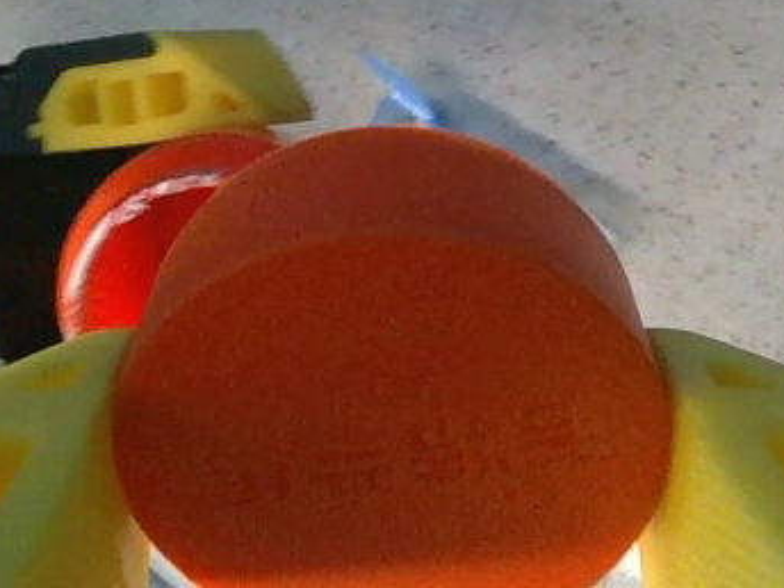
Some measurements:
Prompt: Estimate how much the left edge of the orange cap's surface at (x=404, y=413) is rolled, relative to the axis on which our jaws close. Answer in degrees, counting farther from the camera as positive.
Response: -1

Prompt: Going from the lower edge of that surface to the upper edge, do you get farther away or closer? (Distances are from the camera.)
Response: Closer

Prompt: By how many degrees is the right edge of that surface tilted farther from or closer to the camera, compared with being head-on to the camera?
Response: Farther by 3°

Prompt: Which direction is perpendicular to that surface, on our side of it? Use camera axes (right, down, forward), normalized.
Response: x=0.03, y=0.54, z=-0.84

